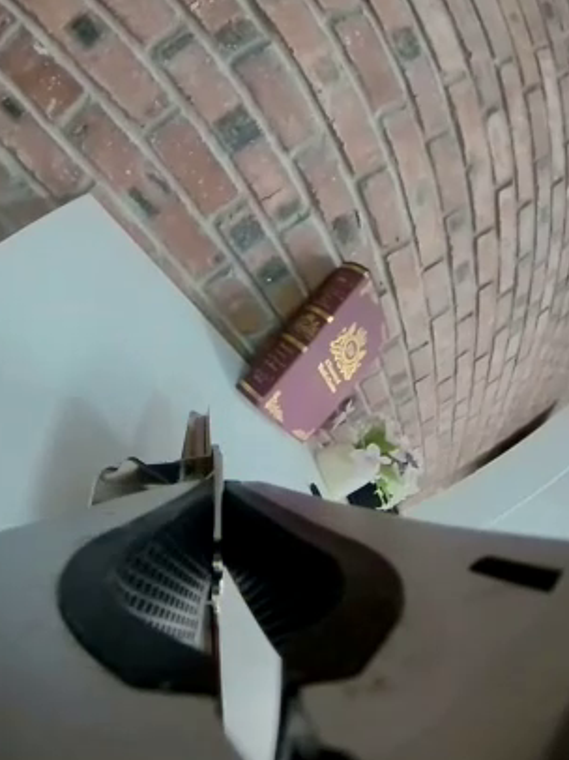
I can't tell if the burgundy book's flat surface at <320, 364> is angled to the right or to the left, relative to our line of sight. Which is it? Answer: right
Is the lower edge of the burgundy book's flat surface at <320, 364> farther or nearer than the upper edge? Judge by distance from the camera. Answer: farther
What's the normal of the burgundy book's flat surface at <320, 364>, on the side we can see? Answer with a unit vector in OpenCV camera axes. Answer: [0.64, 0.47, -0.60]
